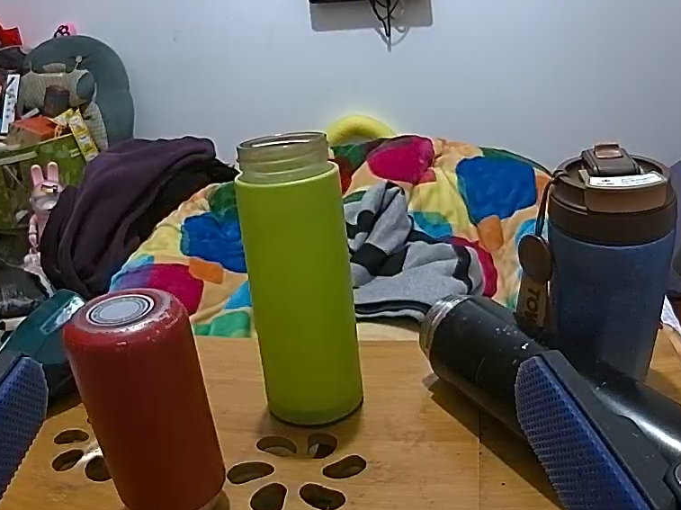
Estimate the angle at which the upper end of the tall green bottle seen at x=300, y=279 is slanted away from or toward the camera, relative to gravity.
Away by 2 degrees.
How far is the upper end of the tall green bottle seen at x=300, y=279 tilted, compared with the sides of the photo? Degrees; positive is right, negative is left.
-8
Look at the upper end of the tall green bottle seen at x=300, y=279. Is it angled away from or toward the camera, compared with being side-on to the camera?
Toward.
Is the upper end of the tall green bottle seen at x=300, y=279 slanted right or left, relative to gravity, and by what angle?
Left by 1 degree.
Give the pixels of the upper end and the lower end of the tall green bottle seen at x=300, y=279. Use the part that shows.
x=279, y=134 and x=320, y=424
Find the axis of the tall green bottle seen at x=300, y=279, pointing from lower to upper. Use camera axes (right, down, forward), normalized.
x=-0.11, y=-0.93, z=-0.35
